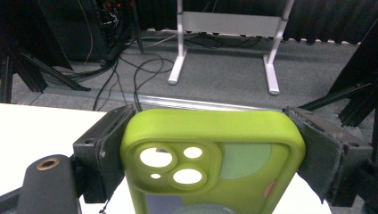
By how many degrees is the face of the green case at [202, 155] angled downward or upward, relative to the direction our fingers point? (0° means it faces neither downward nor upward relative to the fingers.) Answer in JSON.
{"direction": "down", "degrees": 14}
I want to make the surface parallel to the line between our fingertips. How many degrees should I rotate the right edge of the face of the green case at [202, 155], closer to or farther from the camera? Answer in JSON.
{"turn": "closer", "degrees": 1}
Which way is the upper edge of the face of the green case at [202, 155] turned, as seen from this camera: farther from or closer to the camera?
Closer.
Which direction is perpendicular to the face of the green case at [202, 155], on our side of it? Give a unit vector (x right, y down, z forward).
[0.03, 0.53, -0.85]
